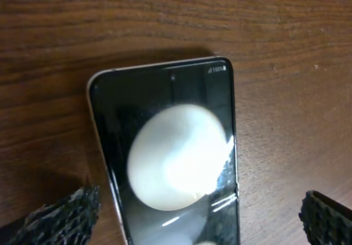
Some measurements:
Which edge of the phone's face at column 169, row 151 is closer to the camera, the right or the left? The left edge.
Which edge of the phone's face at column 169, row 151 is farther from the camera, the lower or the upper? The lower edge.
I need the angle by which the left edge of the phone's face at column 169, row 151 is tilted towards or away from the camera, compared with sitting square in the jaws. 33° towards the camera.
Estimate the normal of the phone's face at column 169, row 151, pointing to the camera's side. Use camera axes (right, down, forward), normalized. x=0.44, y=0.22, z=-0.87
